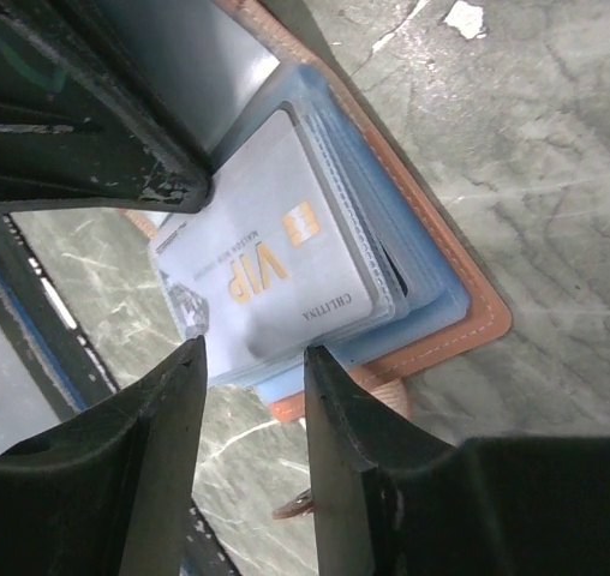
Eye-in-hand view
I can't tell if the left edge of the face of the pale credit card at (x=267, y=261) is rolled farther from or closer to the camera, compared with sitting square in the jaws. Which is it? Farther.
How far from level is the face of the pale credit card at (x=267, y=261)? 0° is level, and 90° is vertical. 14°.
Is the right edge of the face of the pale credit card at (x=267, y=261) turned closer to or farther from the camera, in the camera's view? Closer.
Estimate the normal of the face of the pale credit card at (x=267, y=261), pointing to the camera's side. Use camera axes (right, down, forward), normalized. [-0.66, 0.20, -0.72]
